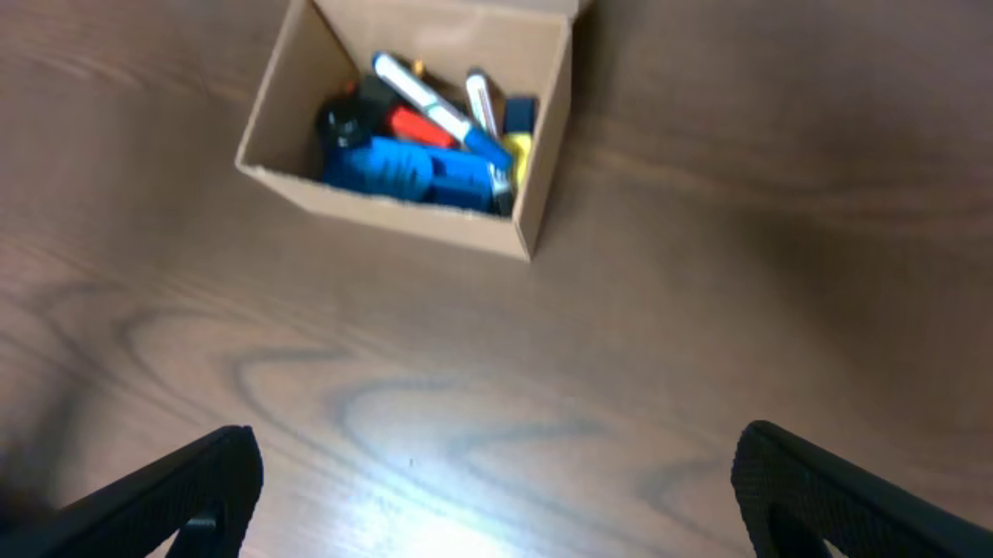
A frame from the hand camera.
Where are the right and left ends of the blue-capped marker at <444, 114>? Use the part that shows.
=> <510, 166> and <372, 57>
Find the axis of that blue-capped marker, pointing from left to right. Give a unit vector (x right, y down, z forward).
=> (0.74, 0.64, -0.20)
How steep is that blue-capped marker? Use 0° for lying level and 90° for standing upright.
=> 2 degrees
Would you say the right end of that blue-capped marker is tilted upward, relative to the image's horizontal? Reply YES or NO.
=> NO
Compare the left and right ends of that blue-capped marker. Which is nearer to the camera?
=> right
